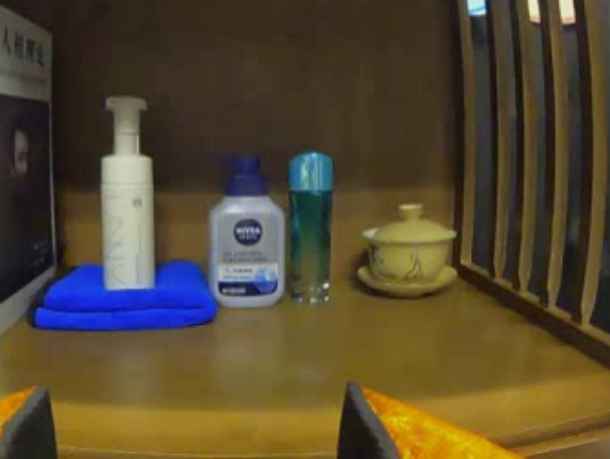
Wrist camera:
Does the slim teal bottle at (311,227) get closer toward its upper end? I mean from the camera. yes
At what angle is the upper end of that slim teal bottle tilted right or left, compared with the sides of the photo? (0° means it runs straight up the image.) 1° right
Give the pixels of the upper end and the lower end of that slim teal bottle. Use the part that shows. (311,152) and (309,302)
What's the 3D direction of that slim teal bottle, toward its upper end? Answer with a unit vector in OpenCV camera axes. x=0.01, y=-0.97, z=-0.24
